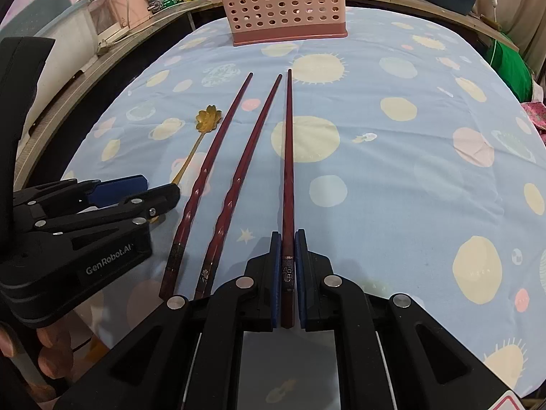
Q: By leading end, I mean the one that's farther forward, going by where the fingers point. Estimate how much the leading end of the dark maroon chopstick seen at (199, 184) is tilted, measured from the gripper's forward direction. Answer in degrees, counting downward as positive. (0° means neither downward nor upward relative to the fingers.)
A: -44
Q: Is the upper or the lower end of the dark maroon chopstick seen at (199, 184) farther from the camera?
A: upper
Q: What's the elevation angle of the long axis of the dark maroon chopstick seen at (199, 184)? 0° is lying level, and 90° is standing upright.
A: 0 degrees
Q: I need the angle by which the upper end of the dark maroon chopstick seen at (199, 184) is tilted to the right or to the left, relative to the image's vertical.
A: 21 degrees right
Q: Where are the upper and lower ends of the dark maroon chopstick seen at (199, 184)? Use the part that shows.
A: (251, 72) and (164, 300)
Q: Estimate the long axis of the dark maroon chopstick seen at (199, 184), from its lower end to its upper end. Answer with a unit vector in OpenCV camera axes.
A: [0.18, -0.89, 0.42]
